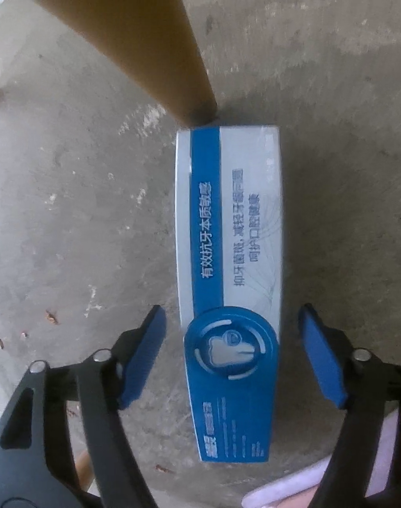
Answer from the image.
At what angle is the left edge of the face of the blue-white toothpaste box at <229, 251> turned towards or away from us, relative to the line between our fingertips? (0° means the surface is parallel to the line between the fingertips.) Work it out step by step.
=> Normal (right, down, forward): [-0.17, 0.12, -0.98]
Line between the fingertips: [0.99, 0.01, -0.12]
Result: away from us by 3°
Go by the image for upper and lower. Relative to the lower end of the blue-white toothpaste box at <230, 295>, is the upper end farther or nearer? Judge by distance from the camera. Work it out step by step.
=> Ends: upper <228, 125>; lower <232, 463>
Axis, lower to upper (right, down, forward): [-0.02, -1.00, -0.10]
Result: nearer
